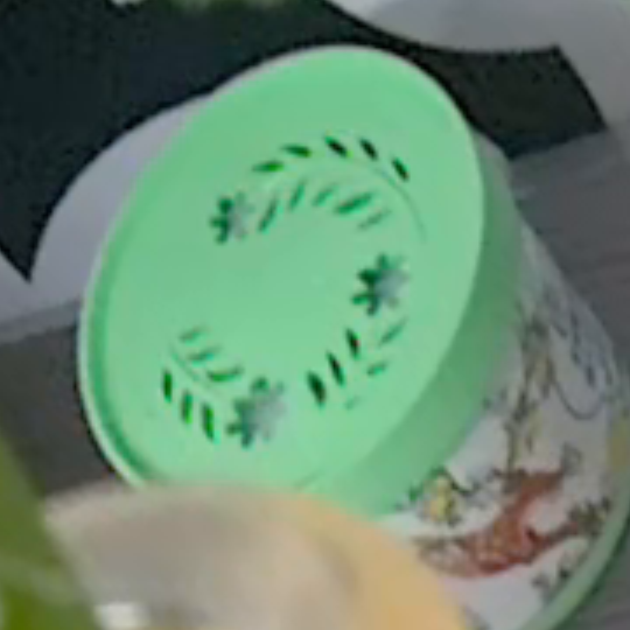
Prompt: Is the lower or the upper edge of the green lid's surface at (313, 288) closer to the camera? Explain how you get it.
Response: Normal (right, down, forward): (-0.53, -0.54, -0.66)
Result: Lower

